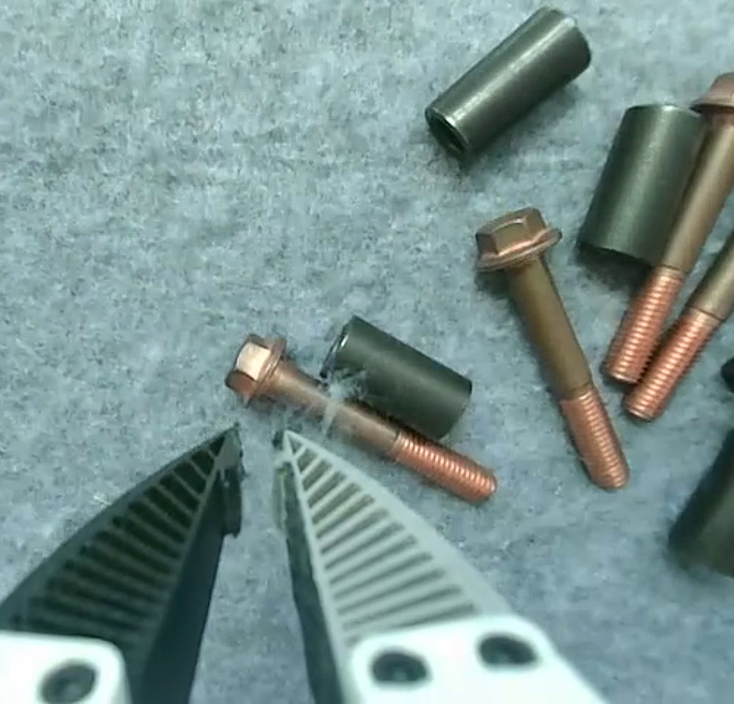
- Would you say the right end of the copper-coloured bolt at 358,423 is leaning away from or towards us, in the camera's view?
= away
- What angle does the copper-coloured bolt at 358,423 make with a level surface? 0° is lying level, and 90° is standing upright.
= 5 deg
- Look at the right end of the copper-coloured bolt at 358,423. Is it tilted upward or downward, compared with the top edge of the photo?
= down
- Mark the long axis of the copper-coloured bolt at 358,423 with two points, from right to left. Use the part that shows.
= 492,493 and 235,359
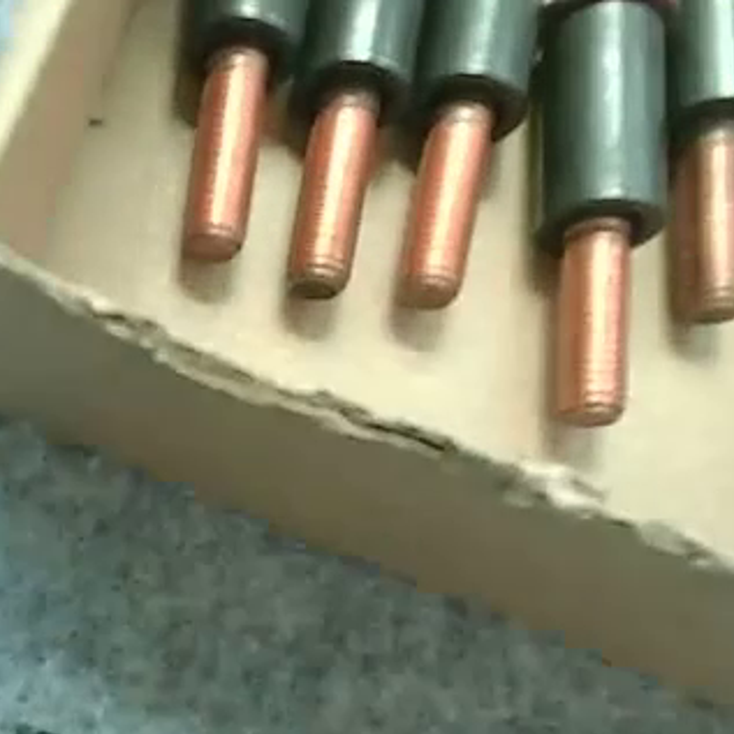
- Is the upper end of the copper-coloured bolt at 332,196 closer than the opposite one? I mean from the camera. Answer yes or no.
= no
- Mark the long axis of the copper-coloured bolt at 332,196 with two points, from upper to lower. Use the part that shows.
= 354,87 and 312,297
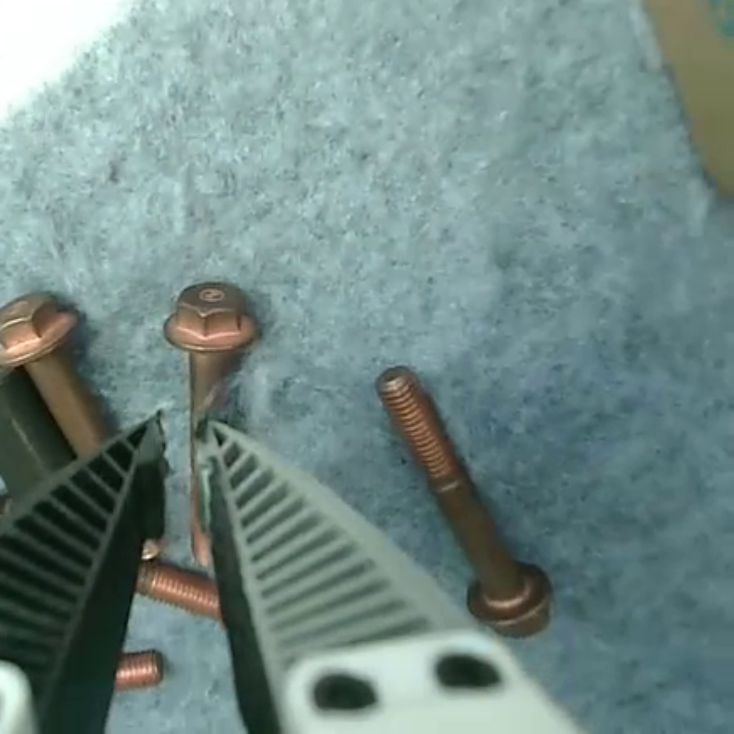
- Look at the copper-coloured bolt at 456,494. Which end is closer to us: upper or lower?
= upper
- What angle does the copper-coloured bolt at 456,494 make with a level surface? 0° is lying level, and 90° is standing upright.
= 3 deg
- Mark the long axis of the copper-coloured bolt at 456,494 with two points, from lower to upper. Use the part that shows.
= 531,635 and 389,369
